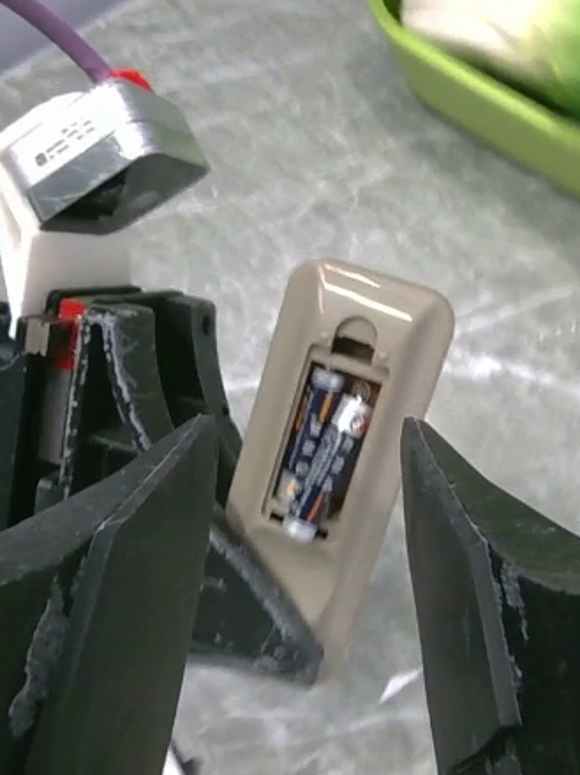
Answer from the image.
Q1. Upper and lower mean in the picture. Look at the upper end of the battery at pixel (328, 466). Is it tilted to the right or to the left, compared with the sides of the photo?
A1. Right

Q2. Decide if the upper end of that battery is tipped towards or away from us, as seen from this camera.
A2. Towards

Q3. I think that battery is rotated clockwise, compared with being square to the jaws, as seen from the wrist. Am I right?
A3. Yes

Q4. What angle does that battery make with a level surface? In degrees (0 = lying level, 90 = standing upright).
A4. 28 degrees

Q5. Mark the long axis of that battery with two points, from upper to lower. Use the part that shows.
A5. (362, 396) and (292, 537)

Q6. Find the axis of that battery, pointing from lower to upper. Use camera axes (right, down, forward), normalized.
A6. [0.41, -0.87, -0.29]

